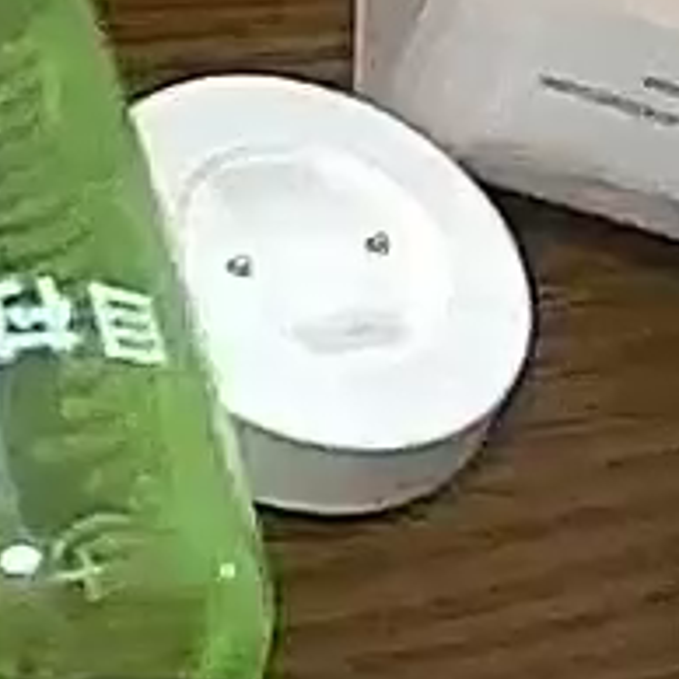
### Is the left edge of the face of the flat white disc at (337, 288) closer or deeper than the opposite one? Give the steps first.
Normal (right, down, forward): x=0.37, y=-0.63, z=-0.69
Result: closer

